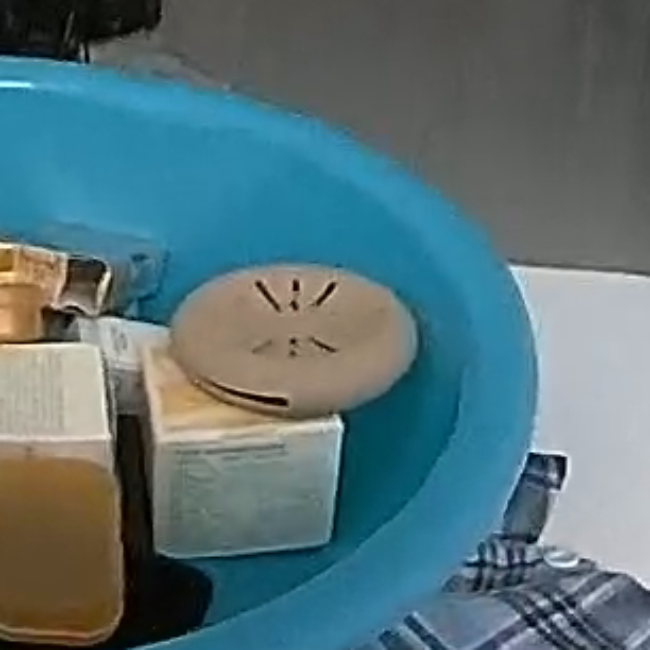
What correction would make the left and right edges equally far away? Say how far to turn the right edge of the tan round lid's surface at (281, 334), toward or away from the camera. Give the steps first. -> Normal (right, down, forward): [0.01, -0.82, -0.58]
Result: 0°
